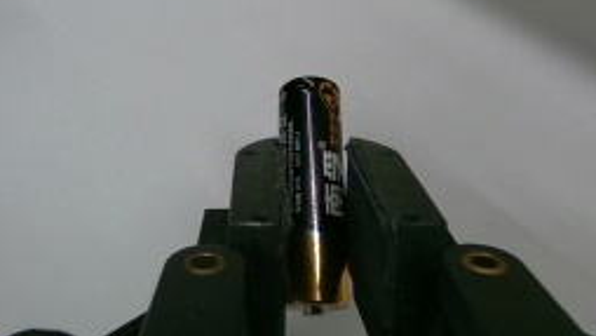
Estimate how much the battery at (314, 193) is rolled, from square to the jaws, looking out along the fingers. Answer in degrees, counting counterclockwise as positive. 1
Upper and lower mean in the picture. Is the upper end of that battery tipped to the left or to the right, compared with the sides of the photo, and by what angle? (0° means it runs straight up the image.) 2° left
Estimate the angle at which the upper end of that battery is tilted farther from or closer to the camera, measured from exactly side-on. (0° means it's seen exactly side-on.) 18° farther
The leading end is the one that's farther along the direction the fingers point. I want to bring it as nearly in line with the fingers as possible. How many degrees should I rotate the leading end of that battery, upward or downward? turn it 51° down
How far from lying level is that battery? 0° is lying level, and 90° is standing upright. 7°
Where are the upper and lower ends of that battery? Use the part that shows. (309, 78) and (319, 313)
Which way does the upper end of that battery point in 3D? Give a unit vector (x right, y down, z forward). (-0.03, -0.94, 0.34)
